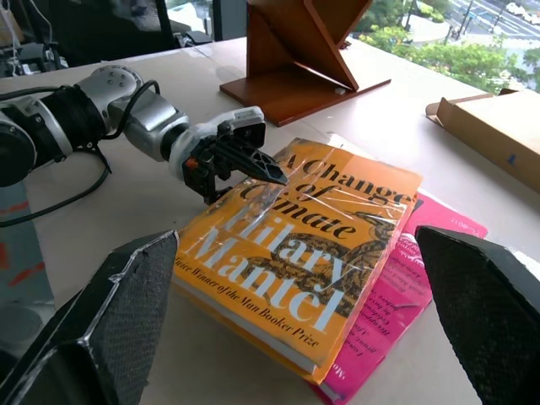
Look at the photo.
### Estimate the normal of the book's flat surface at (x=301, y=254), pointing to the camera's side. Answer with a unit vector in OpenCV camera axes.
[-0.01, -0.75, -0.66]

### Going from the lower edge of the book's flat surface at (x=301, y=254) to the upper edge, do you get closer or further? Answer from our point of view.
further

